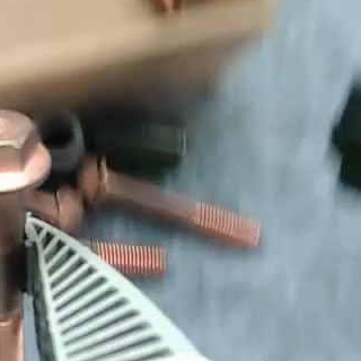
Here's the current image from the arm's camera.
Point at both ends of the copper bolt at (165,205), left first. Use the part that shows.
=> (79,177) and (260,237)
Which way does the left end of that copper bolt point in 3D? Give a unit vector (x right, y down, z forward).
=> [-0.88, -0.31, -0.37]
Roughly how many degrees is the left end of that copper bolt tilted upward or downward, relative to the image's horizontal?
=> 18 deg upward
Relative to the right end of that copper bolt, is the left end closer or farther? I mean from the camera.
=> closer
